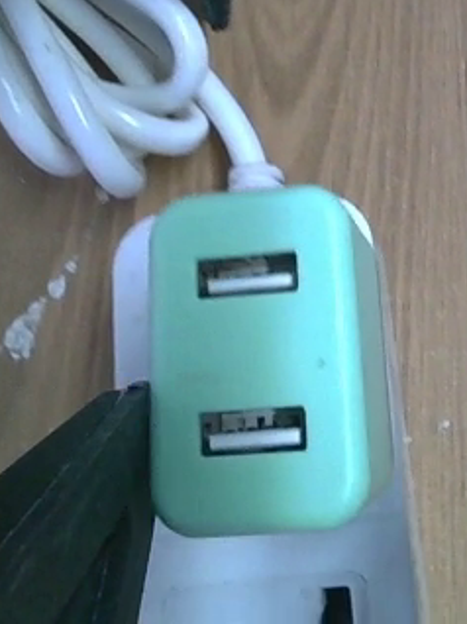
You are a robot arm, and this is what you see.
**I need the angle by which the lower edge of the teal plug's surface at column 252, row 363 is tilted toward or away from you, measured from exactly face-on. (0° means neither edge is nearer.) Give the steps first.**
Normal (right, down, forward): (-0.26, -0.12, -0.96)
Result: 4° toward

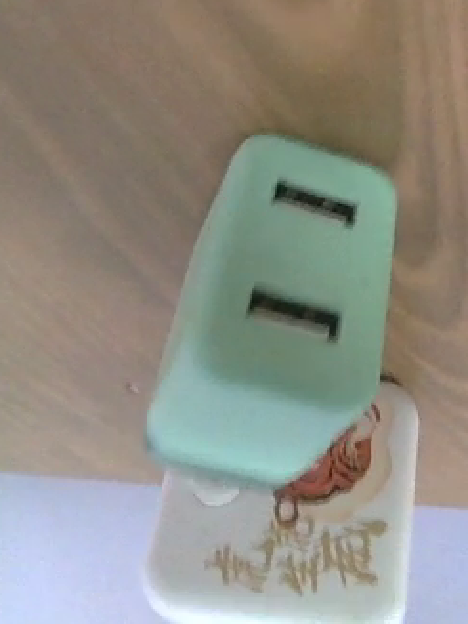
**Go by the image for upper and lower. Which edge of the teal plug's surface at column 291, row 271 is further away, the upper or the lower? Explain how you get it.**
Normal (right, down, forward): (0.18, -0.41, -0.89)
Result: upper

